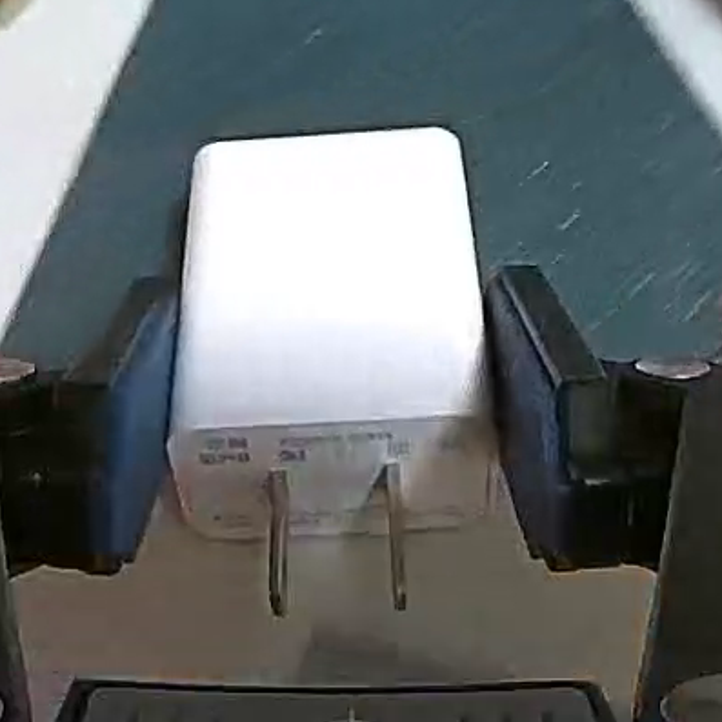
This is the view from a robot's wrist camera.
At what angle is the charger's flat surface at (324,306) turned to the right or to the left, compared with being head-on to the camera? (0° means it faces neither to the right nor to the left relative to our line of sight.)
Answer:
left by 3 degrees
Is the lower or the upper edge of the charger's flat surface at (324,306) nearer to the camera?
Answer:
lower
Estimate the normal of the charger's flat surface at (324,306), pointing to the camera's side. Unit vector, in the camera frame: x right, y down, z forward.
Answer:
[-0.02, -0.57, -0.82]
